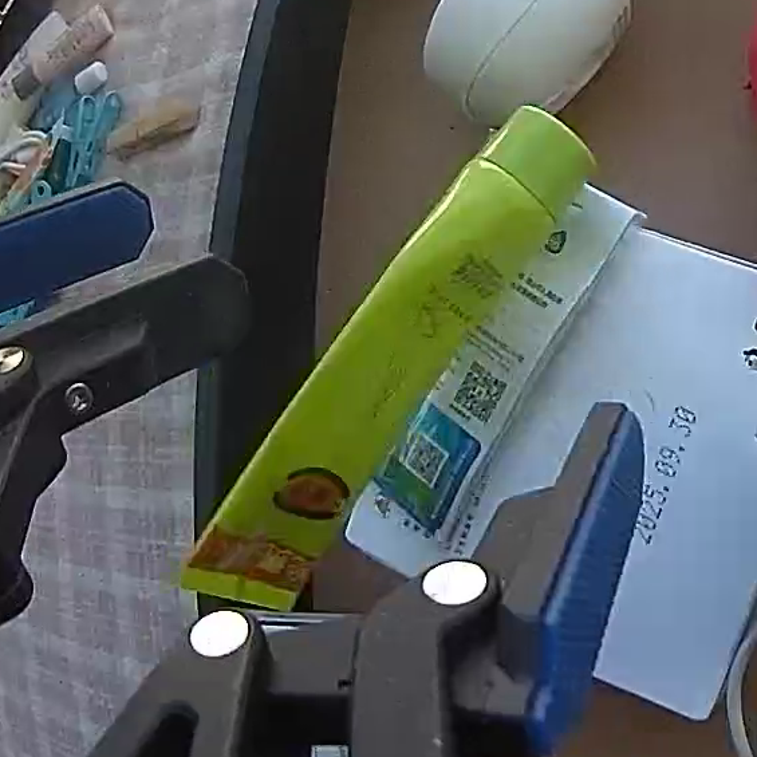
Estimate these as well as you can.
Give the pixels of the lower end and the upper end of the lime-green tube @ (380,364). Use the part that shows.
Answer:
(218,612) and (563,124)
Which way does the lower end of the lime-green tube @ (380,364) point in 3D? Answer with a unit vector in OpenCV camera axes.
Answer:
(-0.59, 0.79, 0.13)
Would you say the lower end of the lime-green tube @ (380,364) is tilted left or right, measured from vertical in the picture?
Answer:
Left.
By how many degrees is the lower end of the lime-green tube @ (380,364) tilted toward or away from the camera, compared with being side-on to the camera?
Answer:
Away by 8 degrees.
